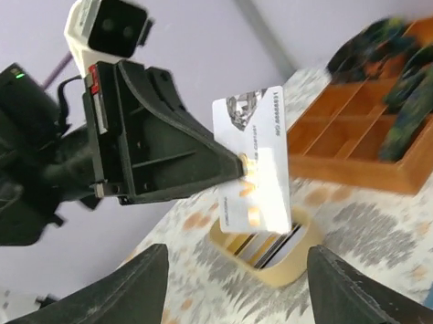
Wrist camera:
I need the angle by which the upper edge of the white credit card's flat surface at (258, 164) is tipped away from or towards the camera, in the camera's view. towards by 2 degrees
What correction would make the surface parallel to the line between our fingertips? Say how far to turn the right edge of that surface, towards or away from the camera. turn it away from the camera by 36 degrees
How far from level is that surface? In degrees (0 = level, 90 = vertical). 49 degrees
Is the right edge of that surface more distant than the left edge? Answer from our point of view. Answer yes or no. no
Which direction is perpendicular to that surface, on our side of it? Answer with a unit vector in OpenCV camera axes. x=-0.64, y=0.03, z=-0.77
